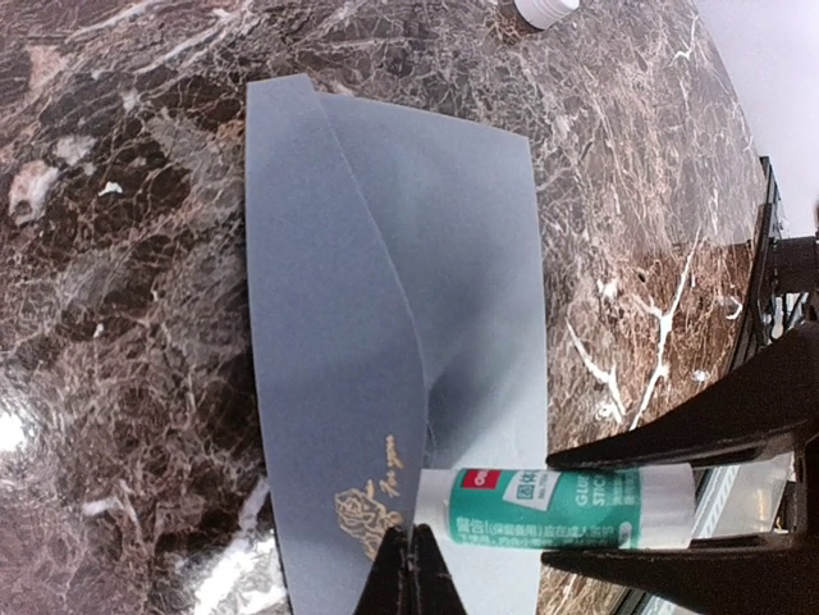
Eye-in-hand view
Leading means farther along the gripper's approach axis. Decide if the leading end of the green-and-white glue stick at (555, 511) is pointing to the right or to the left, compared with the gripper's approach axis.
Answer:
Left.
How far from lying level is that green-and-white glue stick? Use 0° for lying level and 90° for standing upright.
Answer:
57°.
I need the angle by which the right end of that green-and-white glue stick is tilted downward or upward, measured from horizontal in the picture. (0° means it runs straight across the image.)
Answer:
Up by 1°.
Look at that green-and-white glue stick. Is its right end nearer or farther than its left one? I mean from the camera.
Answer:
Nearer.
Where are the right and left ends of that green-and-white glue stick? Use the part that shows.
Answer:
(694, 501) and (416, 507)
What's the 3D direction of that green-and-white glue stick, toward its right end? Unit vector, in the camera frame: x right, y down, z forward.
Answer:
[0.89, -0.13, -0.43]
